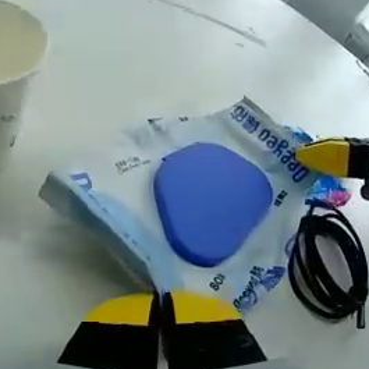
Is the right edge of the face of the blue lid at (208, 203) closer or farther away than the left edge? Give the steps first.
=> Normal (right, down, forward): [0.48, -0.48, -0.73]
Result: Farther away.
